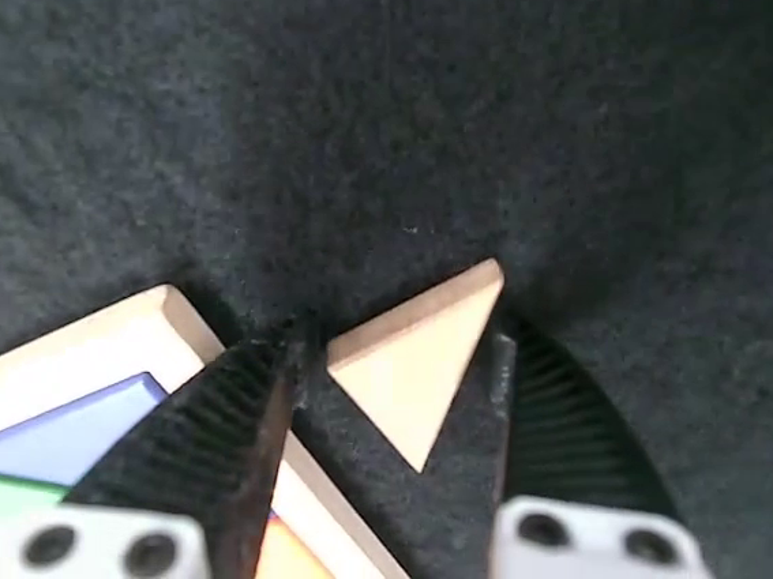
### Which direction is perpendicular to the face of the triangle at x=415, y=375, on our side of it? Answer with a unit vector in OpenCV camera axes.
(0.07, 0.58, -0.81)

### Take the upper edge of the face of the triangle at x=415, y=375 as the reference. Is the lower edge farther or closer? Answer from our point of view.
farther

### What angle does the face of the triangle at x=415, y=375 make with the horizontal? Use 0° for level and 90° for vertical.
2°

